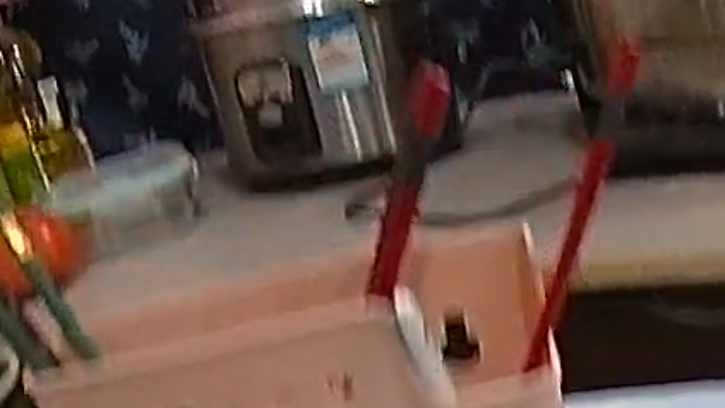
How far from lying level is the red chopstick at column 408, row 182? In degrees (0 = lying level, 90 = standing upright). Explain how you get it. Ends: lower column 376, row 301; upper column 440, row 64
Axis, upper to lower (right, down, forward): [-0.23, 0.92, 0.31]
Up: [-0.24, -0.95, -0.22]
Result: 63 deg
